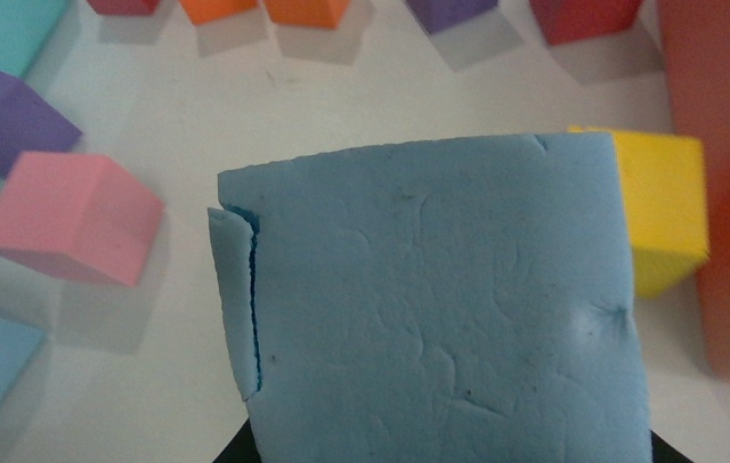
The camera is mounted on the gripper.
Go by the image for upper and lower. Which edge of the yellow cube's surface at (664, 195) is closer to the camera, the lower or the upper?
Lower.

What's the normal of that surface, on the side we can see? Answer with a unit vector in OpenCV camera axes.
(-0.19, -0.42, -0.89)

